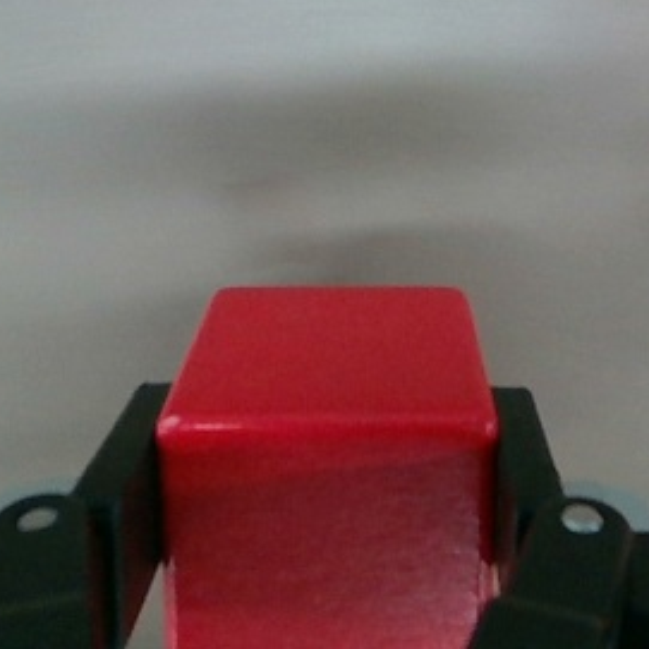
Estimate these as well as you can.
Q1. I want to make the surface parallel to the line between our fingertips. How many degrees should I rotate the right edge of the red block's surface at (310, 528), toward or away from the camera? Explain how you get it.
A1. Normal (right, down, forward): (-0.06, 0.39, -0.92)
Line between the fingertips: (1.00, -0.01, -0.08)
Result: 0 deg

